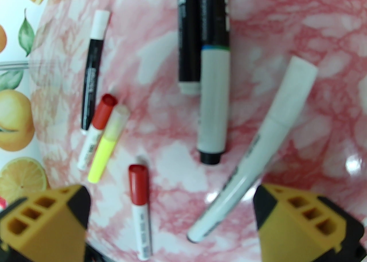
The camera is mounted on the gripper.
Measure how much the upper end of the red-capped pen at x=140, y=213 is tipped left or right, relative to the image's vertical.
4 deg left
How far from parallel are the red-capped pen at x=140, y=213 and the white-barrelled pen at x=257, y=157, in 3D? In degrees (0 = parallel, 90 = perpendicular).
21 deg
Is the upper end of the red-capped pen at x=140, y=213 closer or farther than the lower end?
closer
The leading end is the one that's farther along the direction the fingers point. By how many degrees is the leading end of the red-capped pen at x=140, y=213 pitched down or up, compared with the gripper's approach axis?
72 deg up
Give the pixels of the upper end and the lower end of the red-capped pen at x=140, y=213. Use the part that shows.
x=138, y=164 and x=145, y=260
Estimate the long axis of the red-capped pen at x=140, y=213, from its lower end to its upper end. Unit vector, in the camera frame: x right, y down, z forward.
(0.05, -0.96, -0.28)
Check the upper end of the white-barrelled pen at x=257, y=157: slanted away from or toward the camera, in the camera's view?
toward the camera
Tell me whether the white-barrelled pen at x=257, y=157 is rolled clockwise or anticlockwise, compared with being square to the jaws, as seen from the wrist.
clockwise
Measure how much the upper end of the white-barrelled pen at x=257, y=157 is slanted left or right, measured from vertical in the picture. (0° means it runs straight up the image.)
32 deg right
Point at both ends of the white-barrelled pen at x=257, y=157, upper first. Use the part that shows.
x=305, y=60 and x=190, y=241
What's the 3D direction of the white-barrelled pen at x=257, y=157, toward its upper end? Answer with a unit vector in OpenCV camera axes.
(0.36, -0.83, -0.43)
